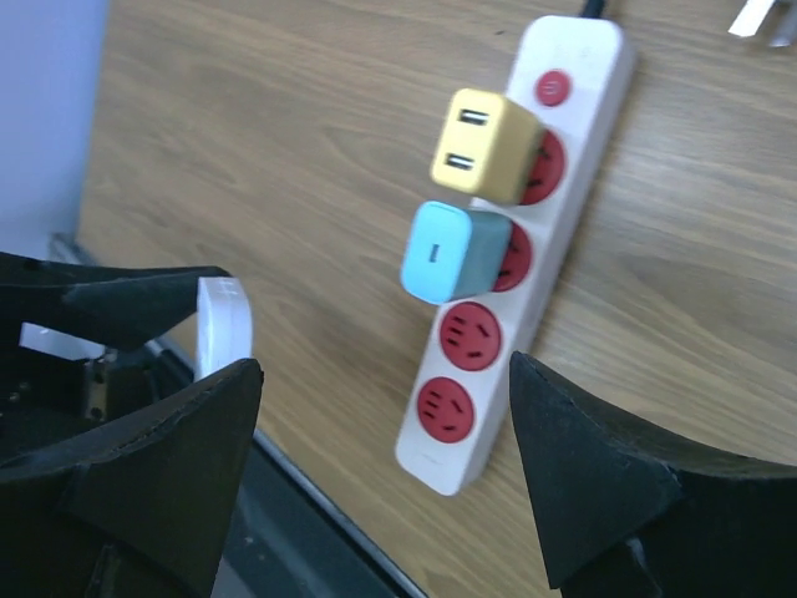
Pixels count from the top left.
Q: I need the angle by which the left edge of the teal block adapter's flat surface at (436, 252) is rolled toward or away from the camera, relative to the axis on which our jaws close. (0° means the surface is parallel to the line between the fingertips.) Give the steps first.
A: Normal (right, down, forward): x=-0.59, y=0.08, z=-0.80
Line between the fingertips: x=1.00, y=-0.01, z=-0.01
Result: 36° away
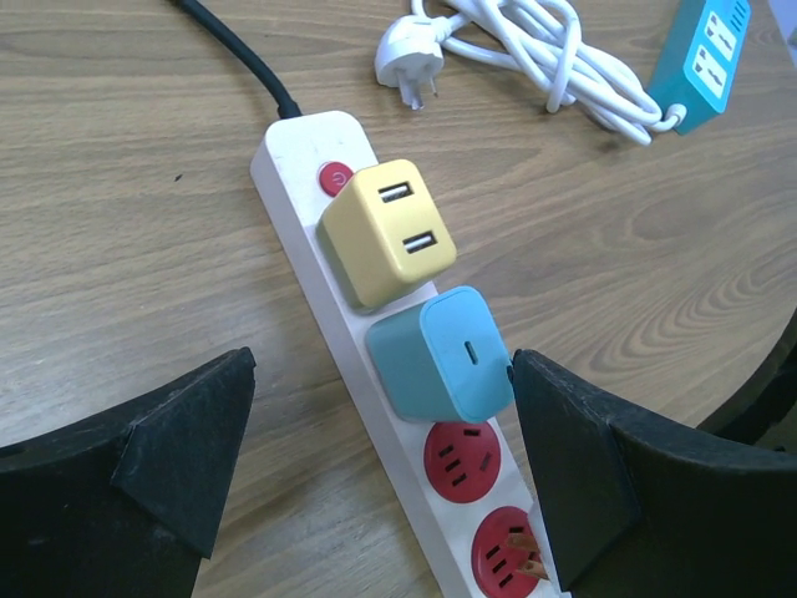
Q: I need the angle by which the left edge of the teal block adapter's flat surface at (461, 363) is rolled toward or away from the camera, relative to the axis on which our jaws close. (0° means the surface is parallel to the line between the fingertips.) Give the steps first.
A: Normal (right, down, forward): x=0.41, y=-0.21, z=-0.89
Line between the fingertips: x=1.00, y=-0.01, z=-0.01
Result: 25° toward
